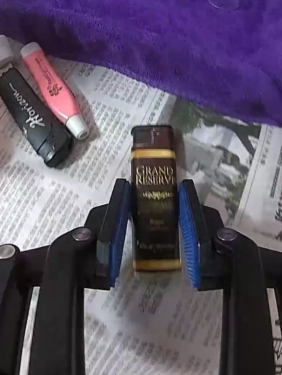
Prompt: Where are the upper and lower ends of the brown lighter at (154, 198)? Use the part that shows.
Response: (152, 124) and (156, 272)

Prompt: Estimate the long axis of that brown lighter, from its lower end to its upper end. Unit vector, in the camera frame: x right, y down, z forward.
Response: x=-0.01, y=-0.98, z=0.19

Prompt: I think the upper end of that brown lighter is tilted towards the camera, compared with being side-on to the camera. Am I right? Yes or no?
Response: no

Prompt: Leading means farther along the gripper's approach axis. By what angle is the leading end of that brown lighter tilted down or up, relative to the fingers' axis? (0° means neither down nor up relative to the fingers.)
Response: up by 50 degrees

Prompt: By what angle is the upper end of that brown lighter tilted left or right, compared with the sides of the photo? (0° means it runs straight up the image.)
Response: left by 1 degree

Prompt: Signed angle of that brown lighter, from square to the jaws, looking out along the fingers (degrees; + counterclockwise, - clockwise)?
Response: 2

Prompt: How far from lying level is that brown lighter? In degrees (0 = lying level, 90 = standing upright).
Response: 3 degrees

